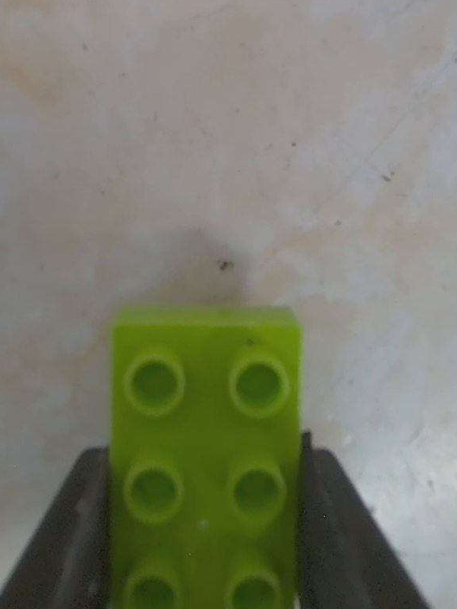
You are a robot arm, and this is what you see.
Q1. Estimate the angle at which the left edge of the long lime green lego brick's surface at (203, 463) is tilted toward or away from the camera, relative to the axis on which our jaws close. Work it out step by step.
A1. Normal (right, down, forward): [0.05, 0.20, -0.98]
Line between the fingertips: [1.00, -0.01, 0.07]
Result: 1 degree away from the camera

